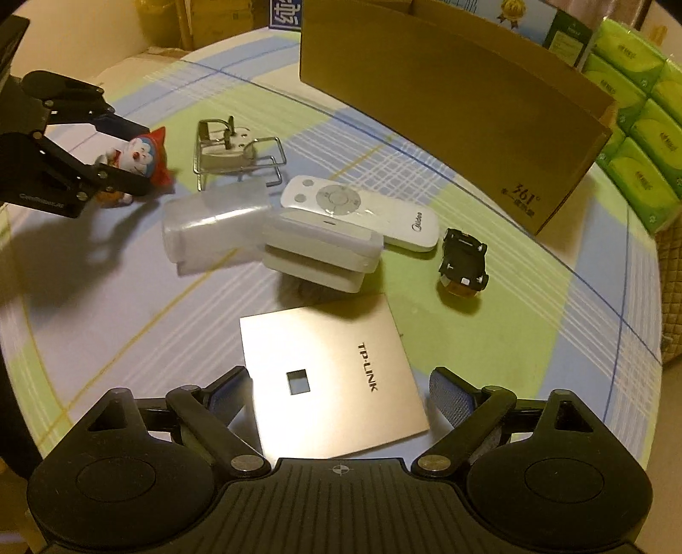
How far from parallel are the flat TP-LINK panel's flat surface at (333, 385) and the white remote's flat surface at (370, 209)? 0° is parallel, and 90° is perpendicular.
1 degree.
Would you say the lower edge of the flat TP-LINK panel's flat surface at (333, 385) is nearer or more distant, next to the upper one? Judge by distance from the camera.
Nearer.
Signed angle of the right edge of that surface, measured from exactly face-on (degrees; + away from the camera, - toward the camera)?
5
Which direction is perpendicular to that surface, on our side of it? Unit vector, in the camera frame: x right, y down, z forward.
x=0.11, y=-0.53, z=-0.84
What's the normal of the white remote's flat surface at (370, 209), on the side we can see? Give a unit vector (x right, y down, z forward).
x=0.12, y=-0.52, z=-0.85
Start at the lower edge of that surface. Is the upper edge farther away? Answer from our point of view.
Yes.
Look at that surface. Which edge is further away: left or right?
The right edge.
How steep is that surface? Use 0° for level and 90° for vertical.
0 degrees.
